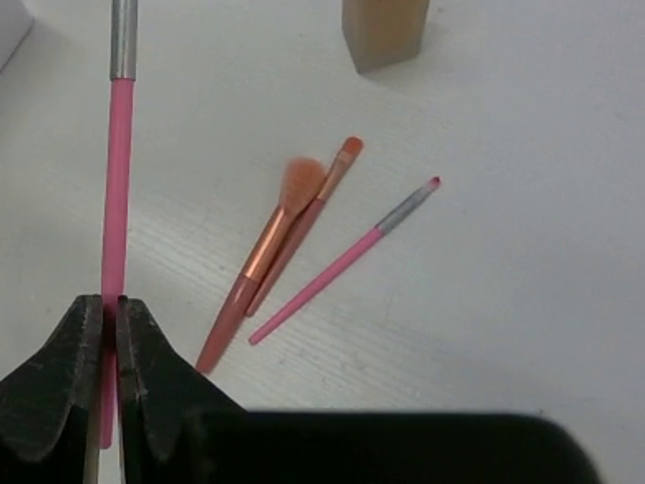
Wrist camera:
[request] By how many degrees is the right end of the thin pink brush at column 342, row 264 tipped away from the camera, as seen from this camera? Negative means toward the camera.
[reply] 13
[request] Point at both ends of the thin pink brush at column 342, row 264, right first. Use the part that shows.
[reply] column 439, row 179 and column 250, row 343
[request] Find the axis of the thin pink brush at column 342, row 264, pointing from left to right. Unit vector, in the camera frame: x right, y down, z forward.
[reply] (0.72, -0.66, 0.21)
